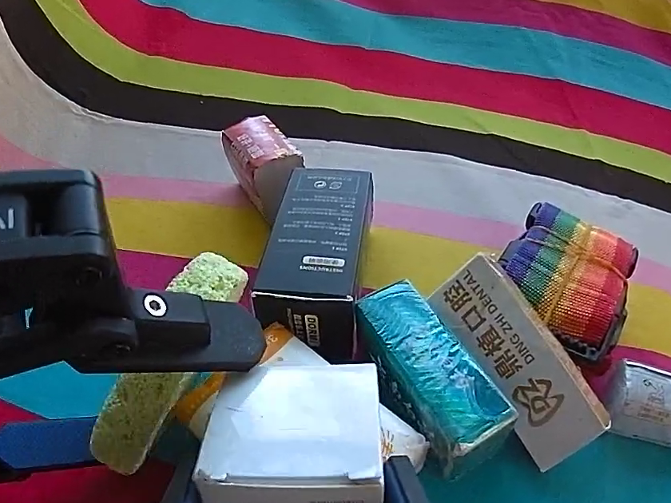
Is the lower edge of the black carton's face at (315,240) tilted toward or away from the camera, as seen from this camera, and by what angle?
toward by 48°
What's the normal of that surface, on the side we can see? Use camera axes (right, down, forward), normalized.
(-0.05, -0.72, -0.69)
